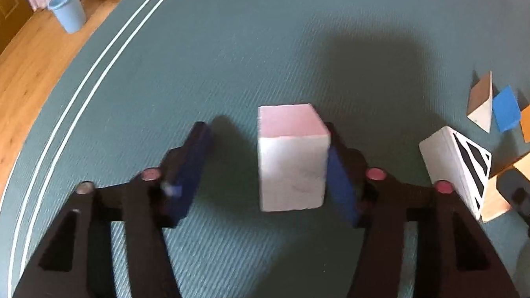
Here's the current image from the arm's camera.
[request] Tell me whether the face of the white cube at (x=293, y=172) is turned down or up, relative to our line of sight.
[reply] Down.
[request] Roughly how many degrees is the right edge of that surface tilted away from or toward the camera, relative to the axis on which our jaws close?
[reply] 3 degrees away from the camera.
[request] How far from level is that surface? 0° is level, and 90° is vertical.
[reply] 46 degrees.
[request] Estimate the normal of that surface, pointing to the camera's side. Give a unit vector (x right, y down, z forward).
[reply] x=0.06, y=0.50, z=-0.87
